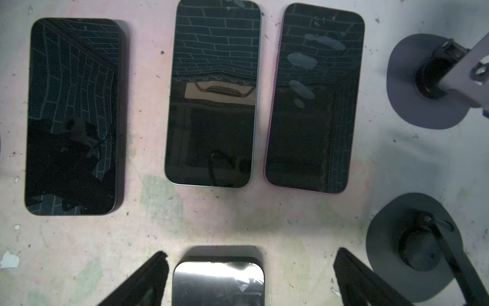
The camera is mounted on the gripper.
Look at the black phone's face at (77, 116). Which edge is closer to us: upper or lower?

the lower edge

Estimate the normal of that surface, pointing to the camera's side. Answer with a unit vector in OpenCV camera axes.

[0.02, -0.08, -1.00]

